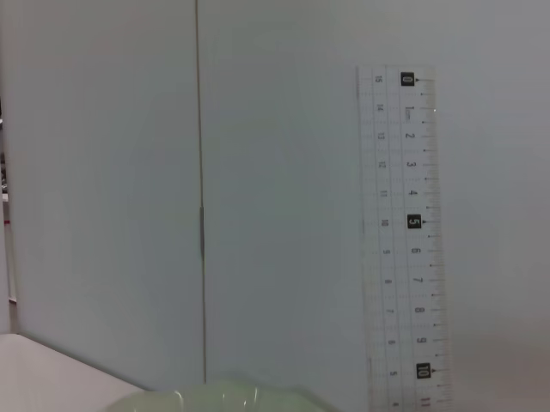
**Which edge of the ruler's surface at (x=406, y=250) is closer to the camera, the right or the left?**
Right

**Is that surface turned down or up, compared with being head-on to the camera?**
Down

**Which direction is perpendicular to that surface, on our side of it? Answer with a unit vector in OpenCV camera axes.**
(-0.61, 0.09, -0.79)

